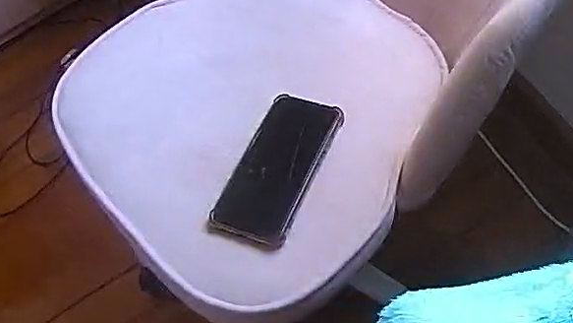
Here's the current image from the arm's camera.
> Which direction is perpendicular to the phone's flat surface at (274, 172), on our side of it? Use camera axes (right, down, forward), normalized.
x=-0.13, y=-0.58, z=-0.81
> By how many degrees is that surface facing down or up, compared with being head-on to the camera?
35 degrees up.
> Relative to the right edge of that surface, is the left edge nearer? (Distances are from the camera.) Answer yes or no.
No.
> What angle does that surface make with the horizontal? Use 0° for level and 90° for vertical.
3 degrees.
